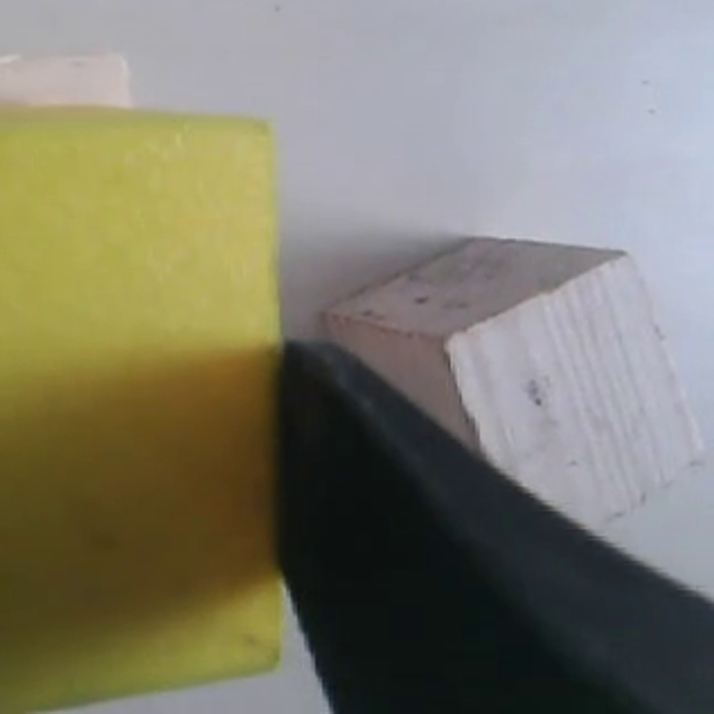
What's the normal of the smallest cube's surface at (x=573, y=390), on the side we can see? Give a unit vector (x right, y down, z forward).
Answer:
(0.49, 0.14, -0.86)
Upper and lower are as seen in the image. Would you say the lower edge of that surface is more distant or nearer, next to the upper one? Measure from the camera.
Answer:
more distant
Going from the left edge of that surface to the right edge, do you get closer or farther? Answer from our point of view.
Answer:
farther
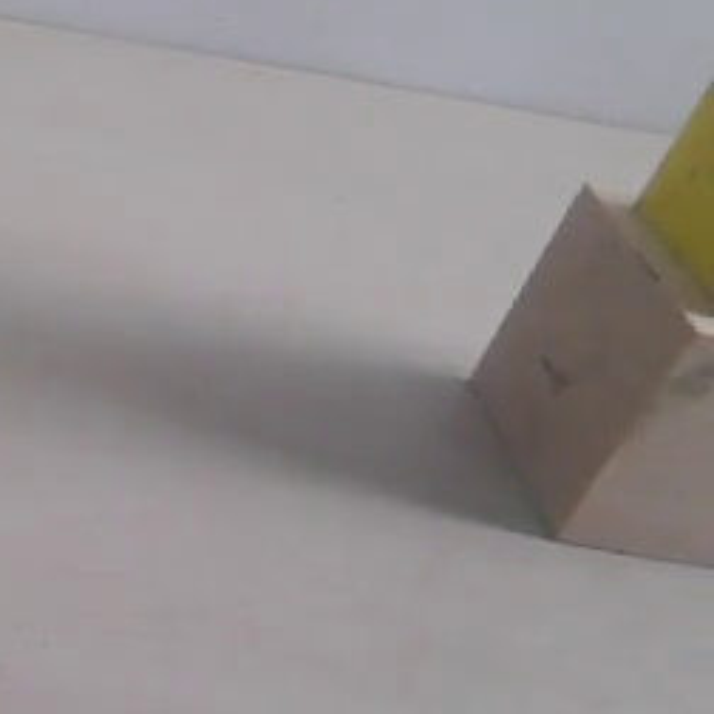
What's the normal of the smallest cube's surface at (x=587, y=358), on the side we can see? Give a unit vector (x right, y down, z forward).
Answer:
(-0.90, -0.13, -0.42)
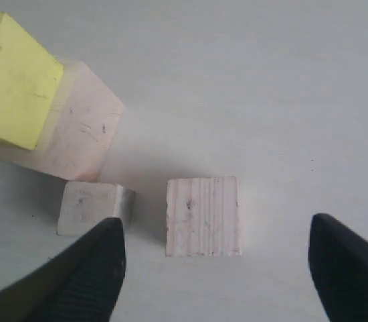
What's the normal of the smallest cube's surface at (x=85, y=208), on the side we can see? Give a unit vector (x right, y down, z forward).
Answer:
(-0.18, -0.23, -0.96)
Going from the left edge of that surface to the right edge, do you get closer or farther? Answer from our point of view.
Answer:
closer
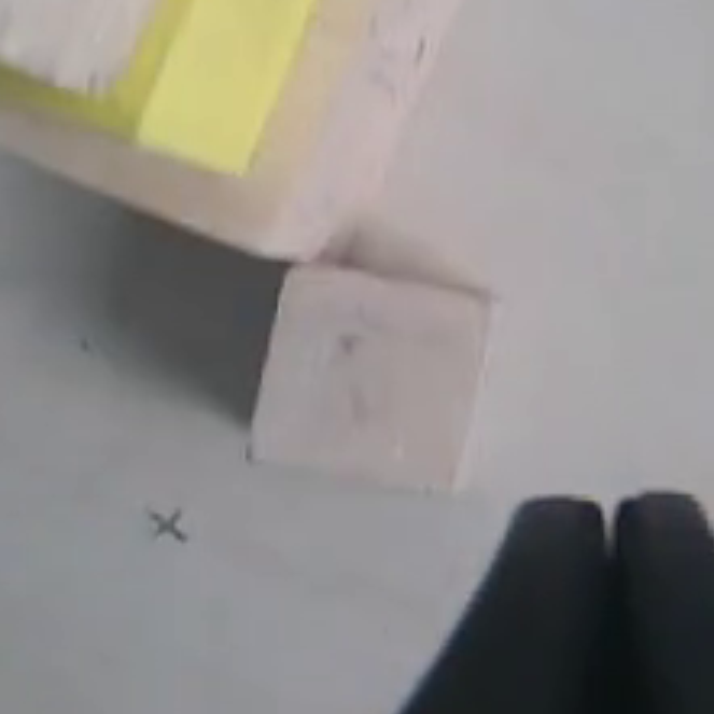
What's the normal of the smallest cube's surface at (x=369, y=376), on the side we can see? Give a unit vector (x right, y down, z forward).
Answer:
(-0.16, 0.01, -0.99)
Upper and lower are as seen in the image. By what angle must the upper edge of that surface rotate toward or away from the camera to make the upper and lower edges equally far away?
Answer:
turn it away from the camera by 1 degree
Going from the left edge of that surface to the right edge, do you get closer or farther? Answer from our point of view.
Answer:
closer
